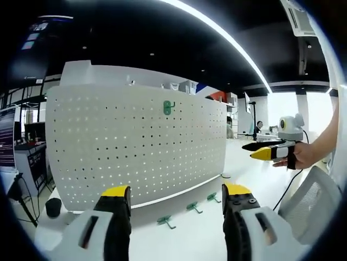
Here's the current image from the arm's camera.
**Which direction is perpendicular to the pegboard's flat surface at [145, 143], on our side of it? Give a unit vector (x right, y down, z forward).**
x=0.55, y=0.05, z=-0.84

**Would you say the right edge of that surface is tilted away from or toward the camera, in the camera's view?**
Away from the camera.

